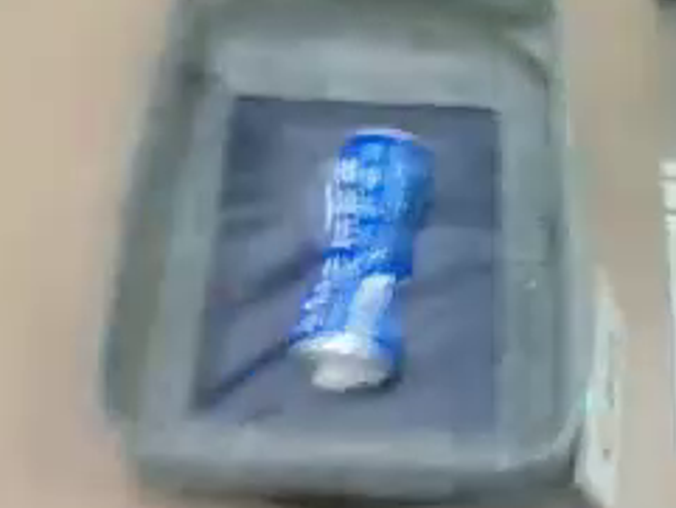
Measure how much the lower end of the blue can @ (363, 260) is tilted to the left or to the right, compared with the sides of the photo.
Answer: To the left by 10°.
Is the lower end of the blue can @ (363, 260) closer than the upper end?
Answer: Yes.
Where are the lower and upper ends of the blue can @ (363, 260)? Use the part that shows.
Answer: (341, 391) and (387, 128)
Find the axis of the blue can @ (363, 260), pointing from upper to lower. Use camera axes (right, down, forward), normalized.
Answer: [-0.16, 0.84, -0.52]
